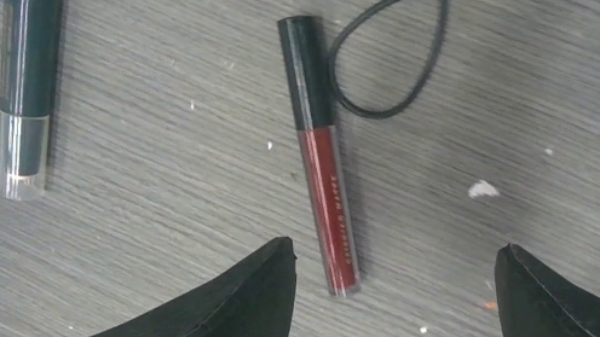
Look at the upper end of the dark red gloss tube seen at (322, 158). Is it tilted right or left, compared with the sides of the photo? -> left
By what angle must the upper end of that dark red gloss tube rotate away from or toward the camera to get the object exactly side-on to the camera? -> turn it 10° away from the camera
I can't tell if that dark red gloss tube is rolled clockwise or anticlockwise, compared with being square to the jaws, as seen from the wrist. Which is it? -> anticlockwise
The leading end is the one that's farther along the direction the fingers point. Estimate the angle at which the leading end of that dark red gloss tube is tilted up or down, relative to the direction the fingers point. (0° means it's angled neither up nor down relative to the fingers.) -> 54° up
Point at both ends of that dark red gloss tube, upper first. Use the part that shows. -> (299, 15) and (344, 296)
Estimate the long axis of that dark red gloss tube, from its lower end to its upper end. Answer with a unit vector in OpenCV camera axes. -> x=-0.16, y=-0.97, z=-0.17
